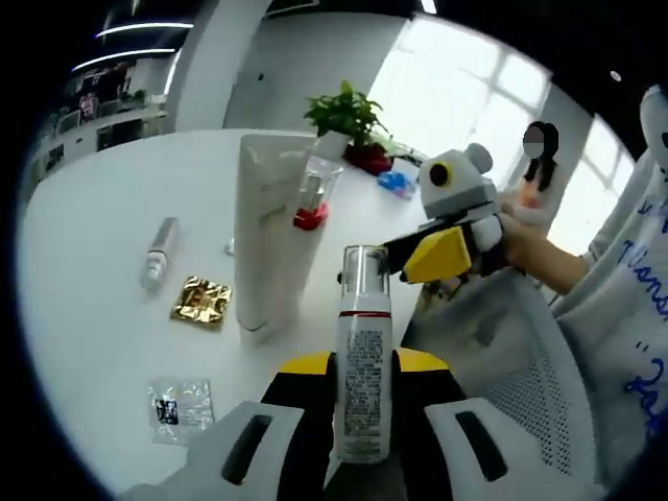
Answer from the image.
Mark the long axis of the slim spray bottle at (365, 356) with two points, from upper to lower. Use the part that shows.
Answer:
(365, 245) and (362, 464)
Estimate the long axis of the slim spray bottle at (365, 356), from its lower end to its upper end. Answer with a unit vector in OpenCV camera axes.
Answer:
(0.08, -0.83, 0.55)
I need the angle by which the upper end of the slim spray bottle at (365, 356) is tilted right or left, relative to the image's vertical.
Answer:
right by 1 degree
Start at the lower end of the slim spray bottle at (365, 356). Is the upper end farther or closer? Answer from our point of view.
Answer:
farther
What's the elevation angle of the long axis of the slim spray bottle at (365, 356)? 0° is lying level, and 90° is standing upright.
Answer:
21 degrees
